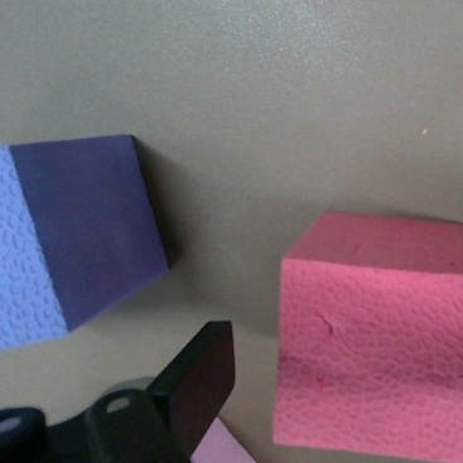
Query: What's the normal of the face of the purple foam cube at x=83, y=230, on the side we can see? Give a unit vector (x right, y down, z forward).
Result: (0.87, -0.19, -0.45)
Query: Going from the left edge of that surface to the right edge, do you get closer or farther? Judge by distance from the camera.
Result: farther
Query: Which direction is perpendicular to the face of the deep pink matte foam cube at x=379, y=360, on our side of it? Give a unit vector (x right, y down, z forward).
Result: (-0.38, 0.22, -0.90)
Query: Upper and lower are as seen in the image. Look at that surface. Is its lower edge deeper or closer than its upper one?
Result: deeper
